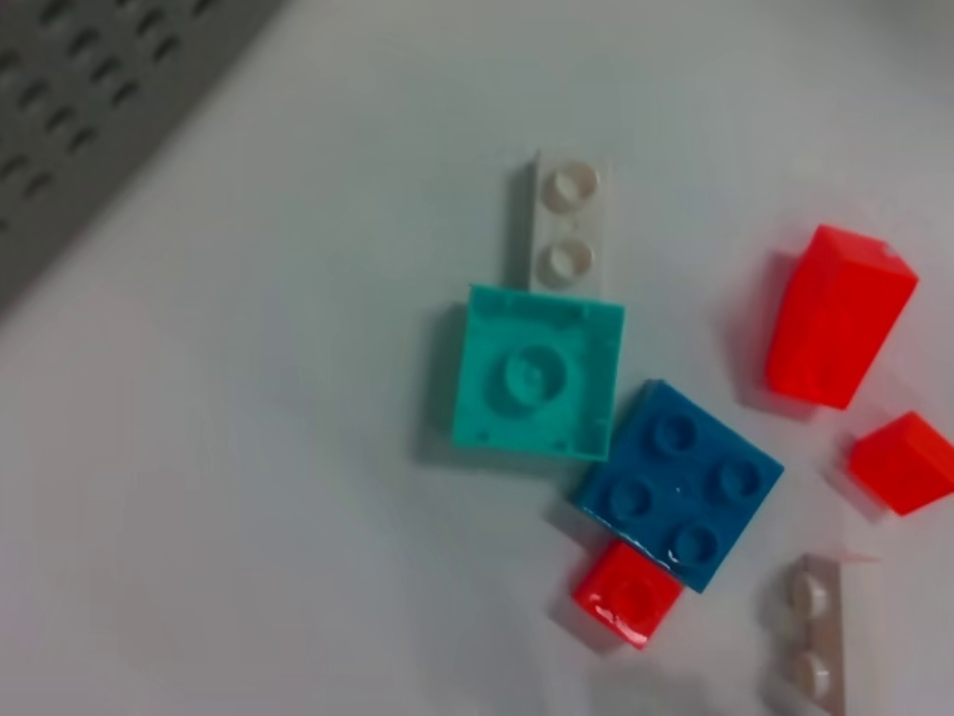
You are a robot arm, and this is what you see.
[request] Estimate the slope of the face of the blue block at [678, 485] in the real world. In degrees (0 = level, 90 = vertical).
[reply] 1°
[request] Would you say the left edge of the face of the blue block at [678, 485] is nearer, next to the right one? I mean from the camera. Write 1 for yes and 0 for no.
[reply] 1
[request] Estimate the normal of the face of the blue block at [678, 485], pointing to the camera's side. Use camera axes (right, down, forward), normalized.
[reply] x=0.08, y=-0.08, z=-0.99
